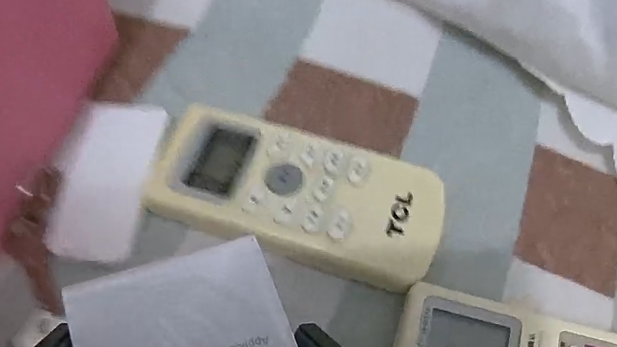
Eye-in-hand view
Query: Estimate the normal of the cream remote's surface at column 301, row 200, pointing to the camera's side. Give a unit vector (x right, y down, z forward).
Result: (0.03, -0.55, -0.83)
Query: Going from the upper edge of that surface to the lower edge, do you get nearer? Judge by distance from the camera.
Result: yep
